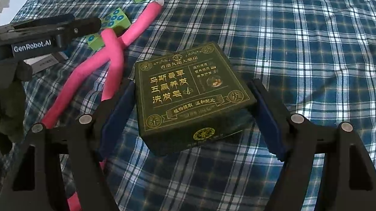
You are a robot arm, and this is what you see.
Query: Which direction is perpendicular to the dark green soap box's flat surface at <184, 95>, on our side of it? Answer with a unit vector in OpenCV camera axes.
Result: [-0.14, -0.54, -0.83]
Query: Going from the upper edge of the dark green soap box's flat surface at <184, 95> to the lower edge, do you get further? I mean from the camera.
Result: no
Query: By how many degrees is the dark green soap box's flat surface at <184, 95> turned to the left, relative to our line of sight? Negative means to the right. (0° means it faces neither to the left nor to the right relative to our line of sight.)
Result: 11
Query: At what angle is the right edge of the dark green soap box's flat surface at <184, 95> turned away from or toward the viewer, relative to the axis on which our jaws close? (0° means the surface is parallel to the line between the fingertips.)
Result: toward by 7°
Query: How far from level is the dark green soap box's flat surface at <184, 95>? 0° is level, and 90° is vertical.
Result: 14°
